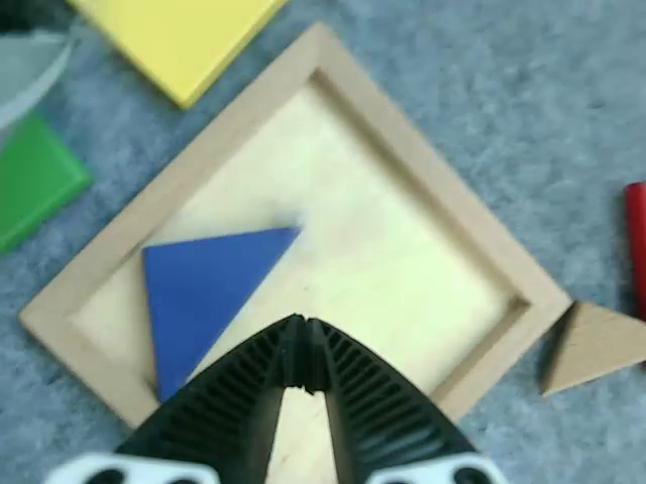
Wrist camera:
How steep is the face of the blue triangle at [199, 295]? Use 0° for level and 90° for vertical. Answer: 1°.
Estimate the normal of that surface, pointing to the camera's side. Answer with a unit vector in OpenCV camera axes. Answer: (0.09, 0.02, -1.00)
